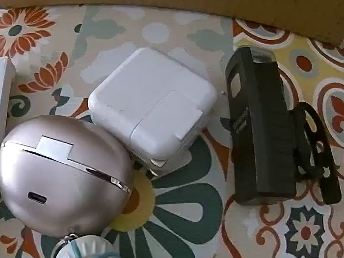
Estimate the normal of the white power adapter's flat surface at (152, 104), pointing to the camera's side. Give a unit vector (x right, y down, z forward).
[0.04, -0.42, -0.90]
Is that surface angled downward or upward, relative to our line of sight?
upward
